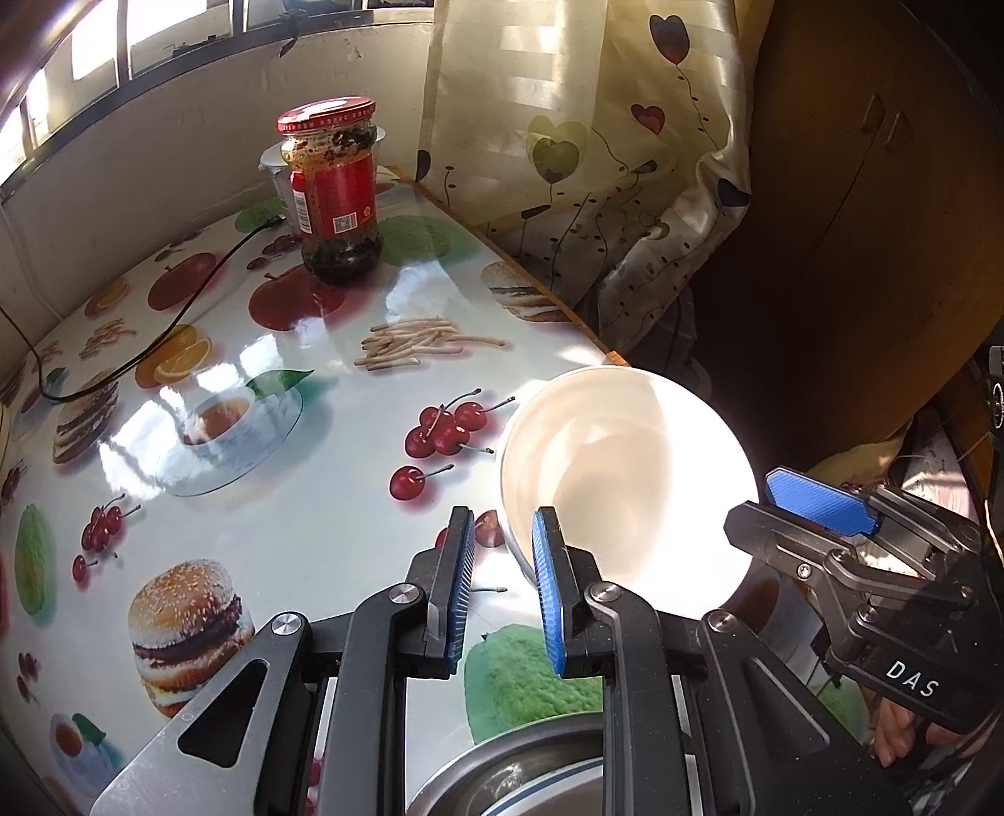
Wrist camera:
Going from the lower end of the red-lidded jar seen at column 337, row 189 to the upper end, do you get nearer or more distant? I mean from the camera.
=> nearer
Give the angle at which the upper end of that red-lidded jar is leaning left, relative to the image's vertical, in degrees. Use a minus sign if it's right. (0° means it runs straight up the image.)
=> 8
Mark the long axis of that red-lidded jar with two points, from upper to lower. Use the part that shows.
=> column 327, row 99 and column 352, row 281
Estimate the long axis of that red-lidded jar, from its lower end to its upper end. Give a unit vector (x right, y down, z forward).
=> (0.10, -0.58, -0.81)
